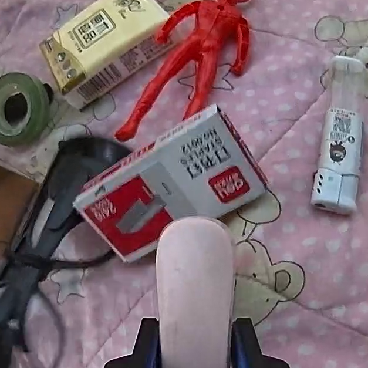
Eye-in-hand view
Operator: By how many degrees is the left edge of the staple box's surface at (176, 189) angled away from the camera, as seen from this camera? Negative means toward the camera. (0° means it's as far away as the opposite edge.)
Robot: 1
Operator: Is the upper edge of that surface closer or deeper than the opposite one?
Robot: Closer
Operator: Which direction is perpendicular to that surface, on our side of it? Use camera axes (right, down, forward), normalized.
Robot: (0.00, 0.17, -0.98)
